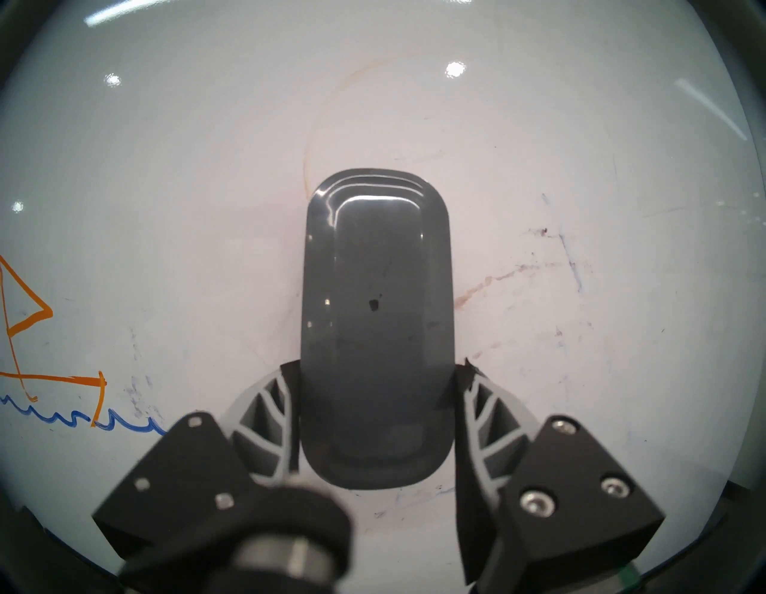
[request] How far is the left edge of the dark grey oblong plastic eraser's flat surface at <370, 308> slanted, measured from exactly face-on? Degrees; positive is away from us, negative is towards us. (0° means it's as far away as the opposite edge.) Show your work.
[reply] Normal (right, down, forward): x=0.08, y=-0.06, z=-0.99
Result: -2
